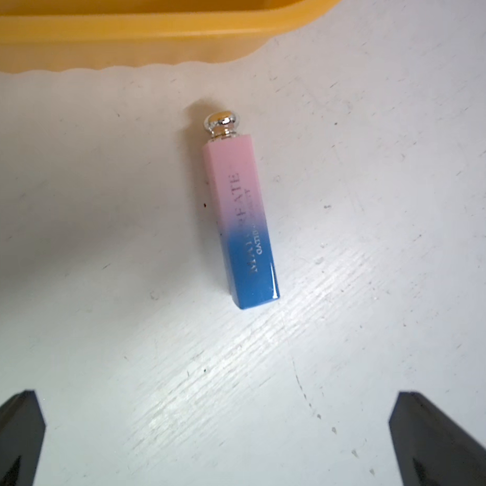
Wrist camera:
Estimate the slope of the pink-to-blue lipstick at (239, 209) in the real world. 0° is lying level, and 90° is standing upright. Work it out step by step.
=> Ends: upper (220, 112); lower (259, 306)
Axis, lower to upper (right, down, forward): x=-0.21, y=-0.96, z=-0.18
Up: x=0.25, y=0.14, z=-0.96
Result: 1 degree
